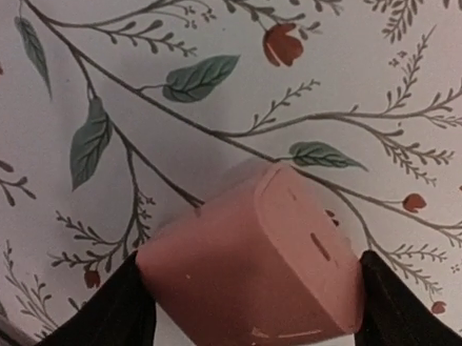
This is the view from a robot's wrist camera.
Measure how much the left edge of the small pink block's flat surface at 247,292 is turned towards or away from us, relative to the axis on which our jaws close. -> away by 10°
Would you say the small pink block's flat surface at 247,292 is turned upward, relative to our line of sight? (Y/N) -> N
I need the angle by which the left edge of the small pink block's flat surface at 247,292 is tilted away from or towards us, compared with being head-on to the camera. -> away by 14°
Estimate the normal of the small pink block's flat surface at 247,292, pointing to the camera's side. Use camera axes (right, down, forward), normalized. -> [-0.23, 0.34, -0.91]
